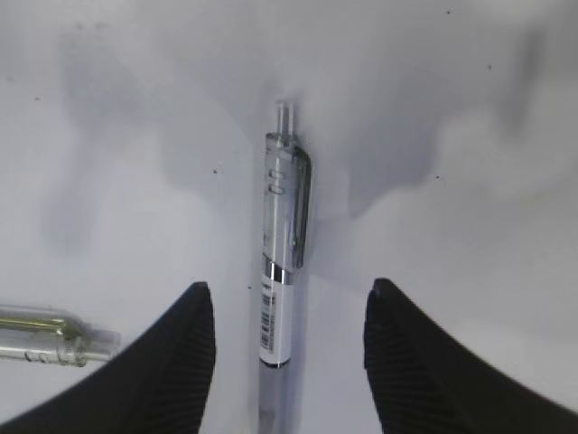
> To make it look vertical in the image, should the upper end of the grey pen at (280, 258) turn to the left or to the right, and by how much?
Turn it 3 degrees left.
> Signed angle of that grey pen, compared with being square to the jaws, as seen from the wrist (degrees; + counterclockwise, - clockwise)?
-3
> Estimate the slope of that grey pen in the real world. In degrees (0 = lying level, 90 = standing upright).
1 degree.
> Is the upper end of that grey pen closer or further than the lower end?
Closer.
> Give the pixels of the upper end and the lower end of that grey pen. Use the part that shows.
(290, 102) and (270, 433)
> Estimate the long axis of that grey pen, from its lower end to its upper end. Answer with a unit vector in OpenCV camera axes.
x=0.06, y=-0.96, z=-0.28
